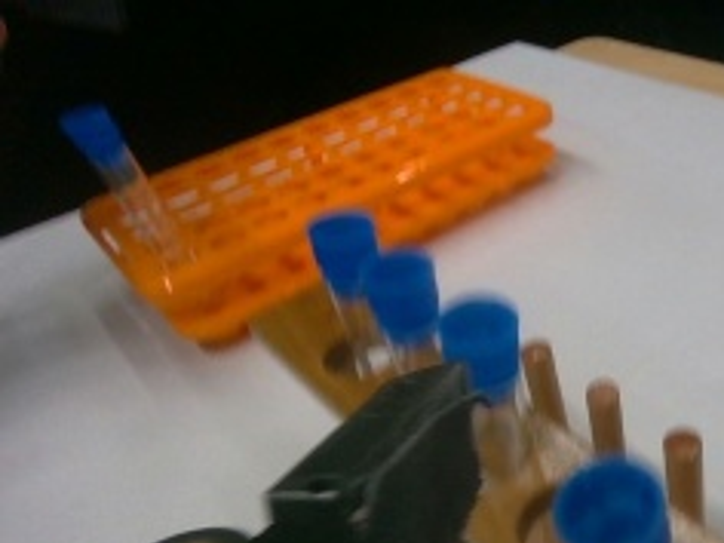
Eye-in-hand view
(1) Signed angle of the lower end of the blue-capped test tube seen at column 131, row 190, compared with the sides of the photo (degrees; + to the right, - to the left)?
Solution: 32
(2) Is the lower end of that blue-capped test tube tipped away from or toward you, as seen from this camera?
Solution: away
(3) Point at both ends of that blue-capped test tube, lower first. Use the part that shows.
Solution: column 177, row 264 and column 79, row 107
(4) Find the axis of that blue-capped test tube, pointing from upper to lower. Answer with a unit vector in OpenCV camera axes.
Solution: x=0.23, y=0.76, z=0.61
